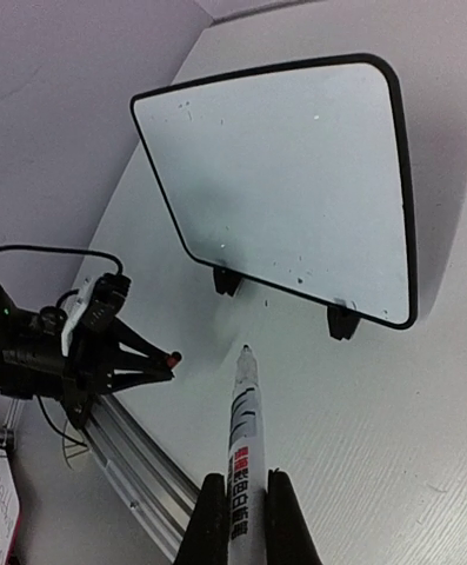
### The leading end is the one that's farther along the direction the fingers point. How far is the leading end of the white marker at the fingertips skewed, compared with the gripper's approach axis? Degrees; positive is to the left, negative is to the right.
0

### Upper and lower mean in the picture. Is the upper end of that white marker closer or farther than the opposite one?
Farther.

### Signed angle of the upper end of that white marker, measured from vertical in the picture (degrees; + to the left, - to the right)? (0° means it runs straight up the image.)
0

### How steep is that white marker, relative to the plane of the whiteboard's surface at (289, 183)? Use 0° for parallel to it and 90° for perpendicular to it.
40 degrees.

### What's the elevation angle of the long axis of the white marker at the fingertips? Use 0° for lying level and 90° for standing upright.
36 degrees.

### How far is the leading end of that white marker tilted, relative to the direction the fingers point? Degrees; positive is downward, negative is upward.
8

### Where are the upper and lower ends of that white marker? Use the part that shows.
(246, 346) and (248, 564)

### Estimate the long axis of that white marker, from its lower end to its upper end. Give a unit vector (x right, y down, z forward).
[0.03, -0.32, 0.95]

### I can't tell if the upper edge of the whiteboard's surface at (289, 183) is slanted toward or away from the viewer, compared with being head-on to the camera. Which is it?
Toward.

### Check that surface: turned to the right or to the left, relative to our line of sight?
Left.

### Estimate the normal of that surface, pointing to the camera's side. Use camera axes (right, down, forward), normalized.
[-0.68, 0.56, -0.46]

